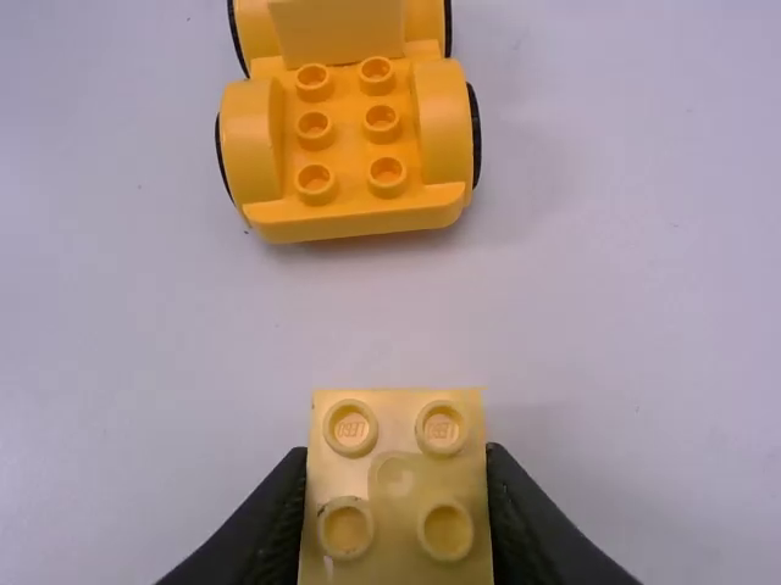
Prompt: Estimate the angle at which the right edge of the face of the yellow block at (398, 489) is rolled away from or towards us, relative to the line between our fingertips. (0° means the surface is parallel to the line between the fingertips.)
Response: 2 degrees towards us

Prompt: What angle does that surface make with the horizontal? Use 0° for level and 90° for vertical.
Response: 1 degree

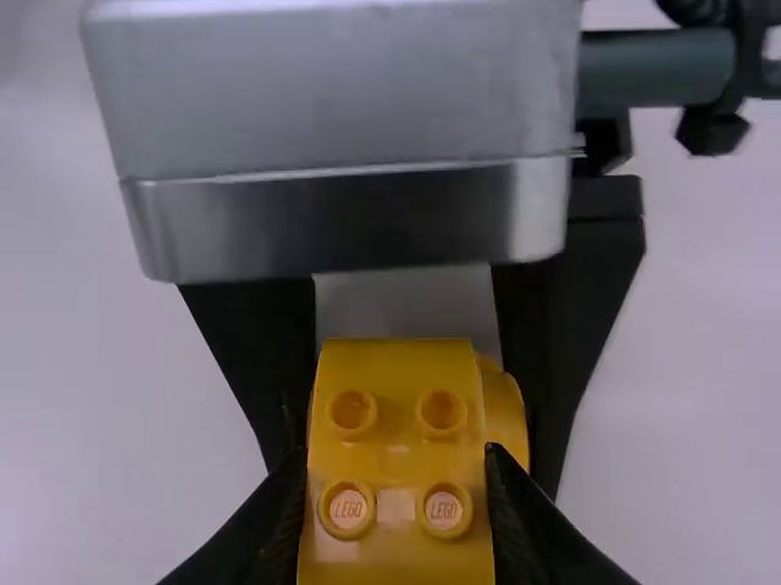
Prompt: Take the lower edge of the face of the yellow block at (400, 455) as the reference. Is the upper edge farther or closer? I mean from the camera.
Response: Farther

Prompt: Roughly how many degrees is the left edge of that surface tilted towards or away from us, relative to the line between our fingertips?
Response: 0 degrees

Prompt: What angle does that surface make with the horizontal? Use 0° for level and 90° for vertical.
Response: 1 degree

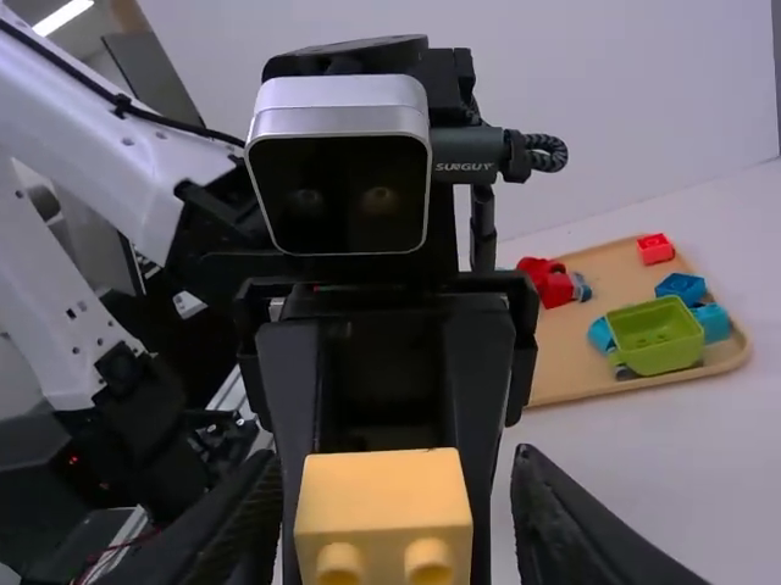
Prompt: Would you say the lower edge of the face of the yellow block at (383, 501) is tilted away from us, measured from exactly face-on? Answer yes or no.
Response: No

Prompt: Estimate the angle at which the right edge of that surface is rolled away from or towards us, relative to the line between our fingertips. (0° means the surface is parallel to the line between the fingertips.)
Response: 2 degrees towards us

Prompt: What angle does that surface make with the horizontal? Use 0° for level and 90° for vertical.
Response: 20 degrees

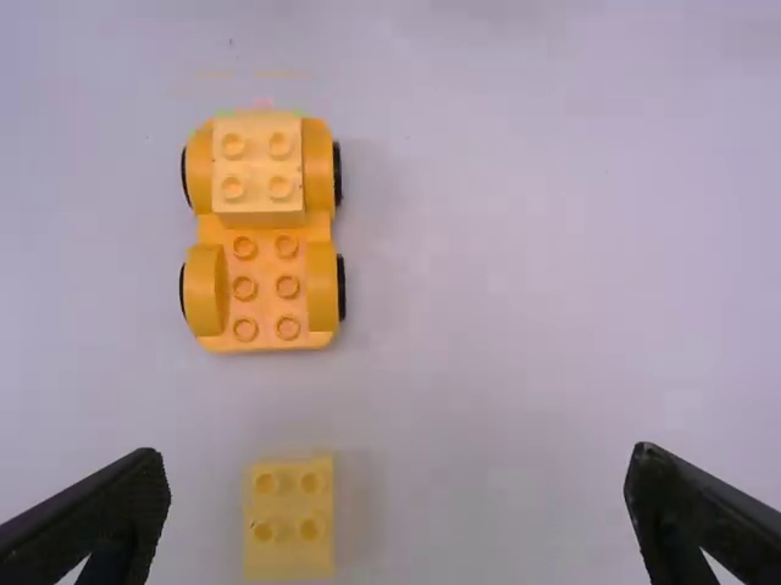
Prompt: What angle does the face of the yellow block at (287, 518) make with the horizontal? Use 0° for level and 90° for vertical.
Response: 4 degrees

